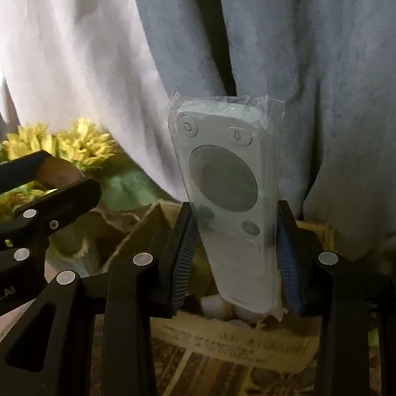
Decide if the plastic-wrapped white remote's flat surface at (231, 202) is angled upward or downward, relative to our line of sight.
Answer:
downward
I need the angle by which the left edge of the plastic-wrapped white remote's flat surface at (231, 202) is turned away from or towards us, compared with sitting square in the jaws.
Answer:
22° away from us
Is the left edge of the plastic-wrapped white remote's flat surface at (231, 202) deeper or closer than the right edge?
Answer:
deeper
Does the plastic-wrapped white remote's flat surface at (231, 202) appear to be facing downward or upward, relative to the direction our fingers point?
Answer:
downward
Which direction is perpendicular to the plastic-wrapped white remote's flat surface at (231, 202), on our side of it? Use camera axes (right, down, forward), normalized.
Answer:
x=-0.47, y=0.63, z=-0.62
